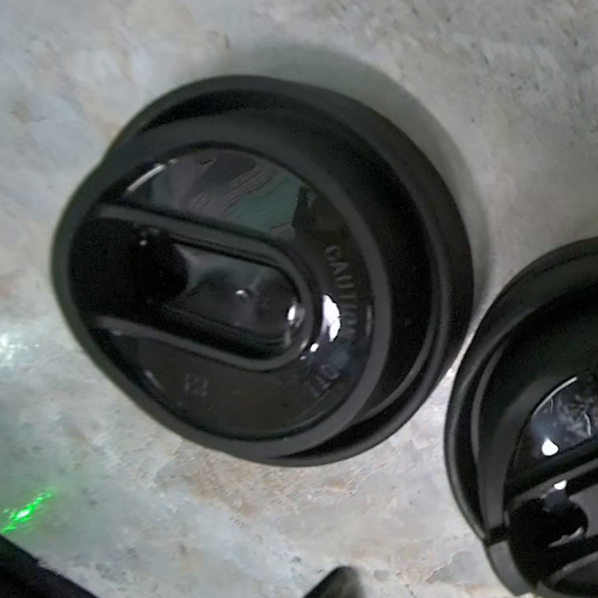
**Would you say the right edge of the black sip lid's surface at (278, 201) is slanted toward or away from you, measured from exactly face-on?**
Toward.

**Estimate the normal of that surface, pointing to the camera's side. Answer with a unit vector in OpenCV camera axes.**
(-0.49, 0.24, -0.84)

